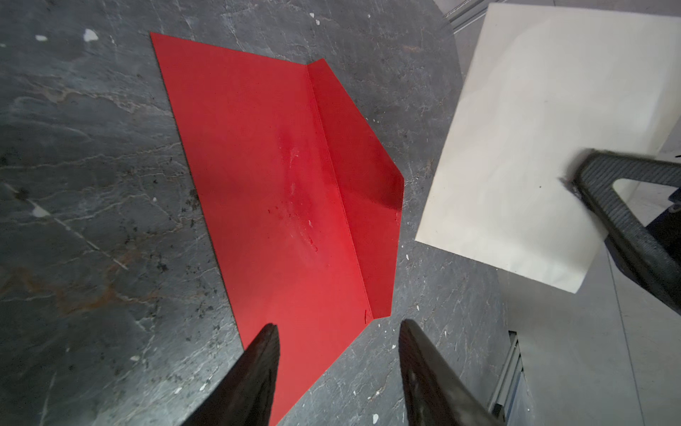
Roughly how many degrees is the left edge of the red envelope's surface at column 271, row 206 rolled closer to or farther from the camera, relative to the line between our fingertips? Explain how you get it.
Normal (right, down, forward): (0.69, -0.12, -0.71)
Line between the fingertips: (1.00, 0.00, 0.01)
Result: Closer to the camera by 43°

